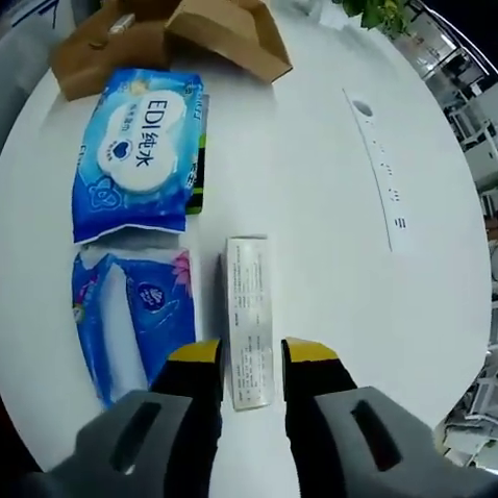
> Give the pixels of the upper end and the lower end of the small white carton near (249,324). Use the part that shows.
(245,236) and (254,410)
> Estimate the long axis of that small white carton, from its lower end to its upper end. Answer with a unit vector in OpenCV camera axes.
(-0.04, -0.99, 0.16)
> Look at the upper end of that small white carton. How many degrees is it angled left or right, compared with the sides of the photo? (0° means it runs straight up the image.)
left by 3°
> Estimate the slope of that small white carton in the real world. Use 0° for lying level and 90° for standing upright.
0°
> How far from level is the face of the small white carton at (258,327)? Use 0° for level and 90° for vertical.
5°
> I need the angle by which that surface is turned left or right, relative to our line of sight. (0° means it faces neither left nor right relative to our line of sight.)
right by 22°
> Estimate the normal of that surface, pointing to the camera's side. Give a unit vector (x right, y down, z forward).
(0.32, -0.16, -0.93)
